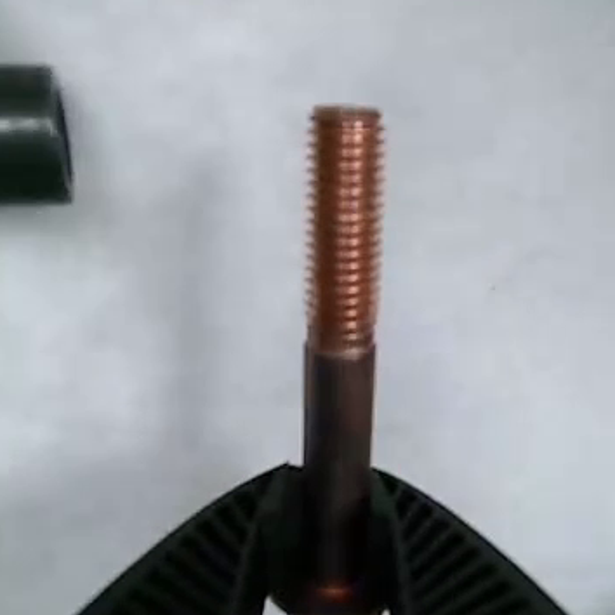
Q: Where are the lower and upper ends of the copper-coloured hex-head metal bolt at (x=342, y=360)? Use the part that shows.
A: (x=333, y=608) and (x=351, y=107)
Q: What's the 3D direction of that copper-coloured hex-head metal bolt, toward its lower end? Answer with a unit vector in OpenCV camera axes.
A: x=-0.02, y=0.94, z=0.33
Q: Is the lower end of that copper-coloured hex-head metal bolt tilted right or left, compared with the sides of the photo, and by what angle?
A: 2° left
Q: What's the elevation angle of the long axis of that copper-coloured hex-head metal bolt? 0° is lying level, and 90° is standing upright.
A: 7°
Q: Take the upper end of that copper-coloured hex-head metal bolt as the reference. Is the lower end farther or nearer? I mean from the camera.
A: farther
